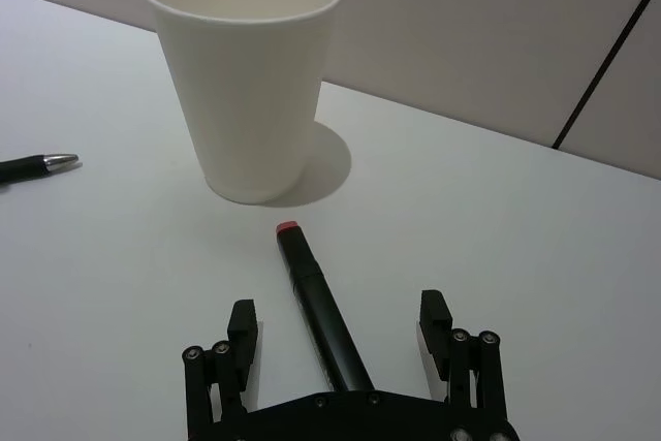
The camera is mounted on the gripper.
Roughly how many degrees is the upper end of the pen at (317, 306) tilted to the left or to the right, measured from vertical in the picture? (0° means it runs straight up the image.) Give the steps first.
Ends: upper (284, 223); lower (355, 397)
Result: to the left by 22°
